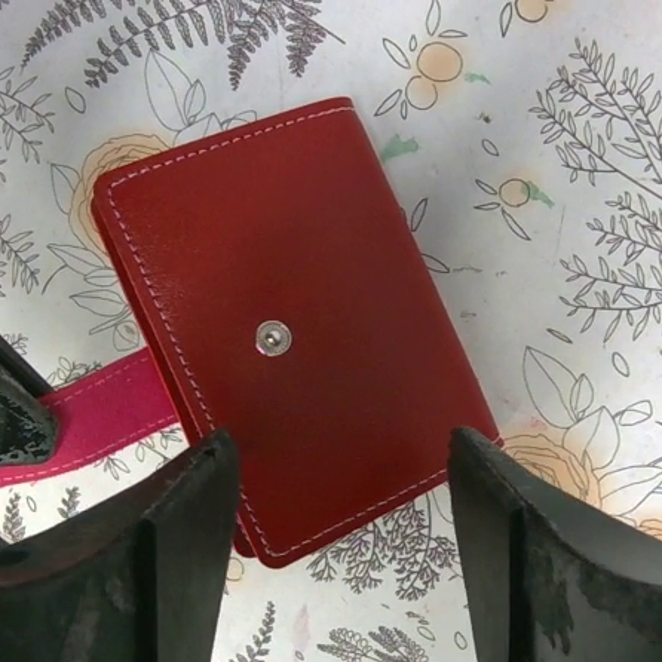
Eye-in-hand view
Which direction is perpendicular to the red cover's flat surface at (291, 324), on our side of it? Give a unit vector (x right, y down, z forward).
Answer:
[0.20, -0.13, -0.97]
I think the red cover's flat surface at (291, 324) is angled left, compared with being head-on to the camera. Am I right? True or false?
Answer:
False.
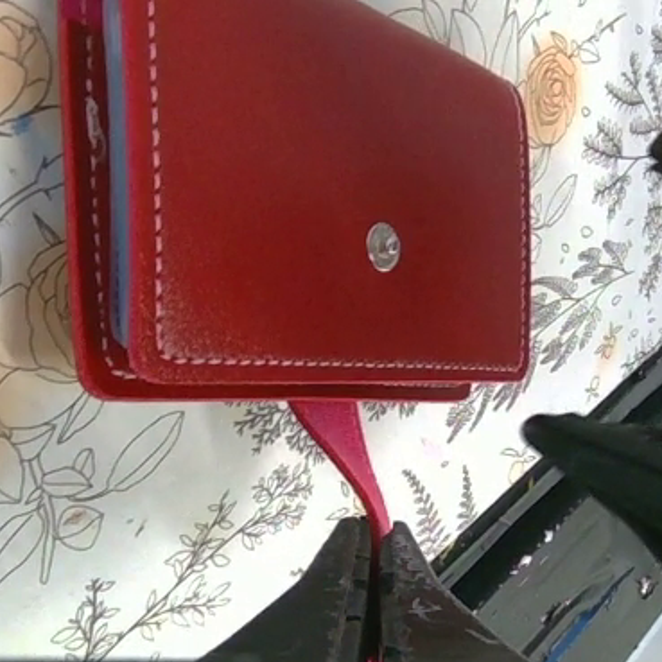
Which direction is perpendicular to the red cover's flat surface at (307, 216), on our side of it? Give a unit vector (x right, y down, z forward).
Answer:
[0.68, -0.04, -0.73]
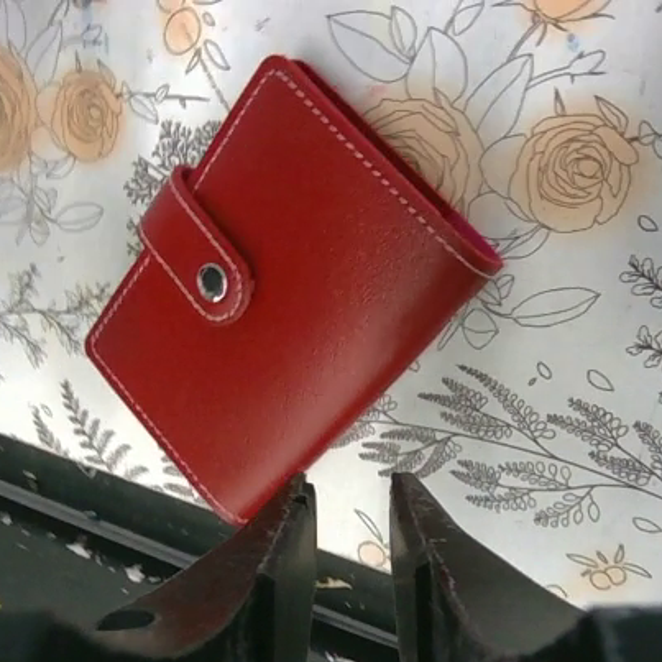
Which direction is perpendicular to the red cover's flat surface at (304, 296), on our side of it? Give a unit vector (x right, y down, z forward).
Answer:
[-0.45, 0.12, -0.89]
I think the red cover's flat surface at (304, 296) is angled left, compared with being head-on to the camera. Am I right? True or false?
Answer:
True.
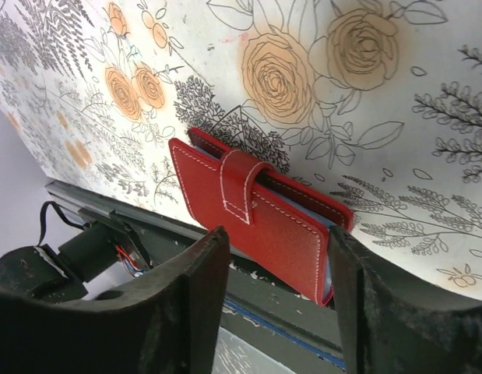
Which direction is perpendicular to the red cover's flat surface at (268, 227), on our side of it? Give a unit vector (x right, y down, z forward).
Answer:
[-0.68, 0.52, -0.52]
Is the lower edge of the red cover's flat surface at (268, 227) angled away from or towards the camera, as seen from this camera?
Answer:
Away.
